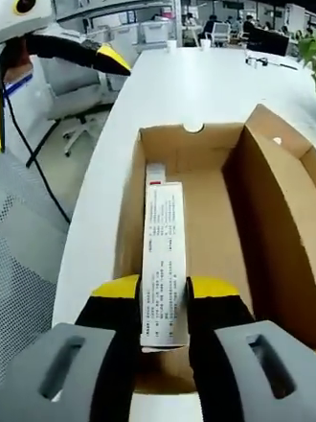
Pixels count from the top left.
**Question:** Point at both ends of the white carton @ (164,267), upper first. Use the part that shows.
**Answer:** (166,182) and (162,351)

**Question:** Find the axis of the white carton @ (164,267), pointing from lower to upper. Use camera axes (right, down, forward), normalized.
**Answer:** [0.04, -0.84, 0.54]

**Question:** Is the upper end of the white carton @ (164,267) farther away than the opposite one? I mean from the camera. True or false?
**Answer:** true

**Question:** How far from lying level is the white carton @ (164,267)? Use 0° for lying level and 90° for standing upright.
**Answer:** 2 deg

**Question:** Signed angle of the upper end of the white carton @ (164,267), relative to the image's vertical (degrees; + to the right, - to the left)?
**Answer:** 1

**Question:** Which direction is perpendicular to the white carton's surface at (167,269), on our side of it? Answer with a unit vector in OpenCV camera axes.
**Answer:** [-0.06, -0.54, -0.84]

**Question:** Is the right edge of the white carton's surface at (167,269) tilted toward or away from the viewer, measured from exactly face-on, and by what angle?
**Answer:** toward the viewer by 2 deg

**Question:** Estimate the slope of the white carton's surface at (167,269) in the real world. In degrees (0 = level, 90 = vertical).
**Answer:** 3 deg

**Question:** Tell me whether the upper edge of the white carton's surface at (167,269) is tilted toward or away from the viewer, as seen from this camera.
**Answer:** away from the viewer

